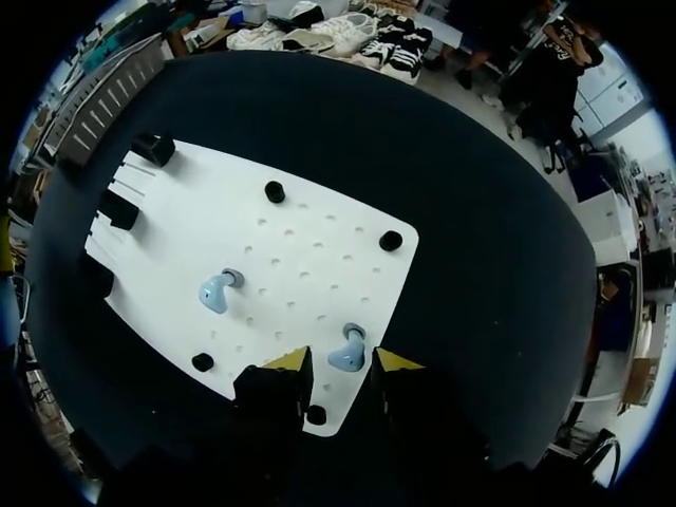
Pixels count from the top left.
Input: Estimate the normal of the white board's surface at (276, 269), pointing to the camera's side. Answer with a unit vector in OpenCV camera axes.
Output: [0.09, -0.19, -0.98]
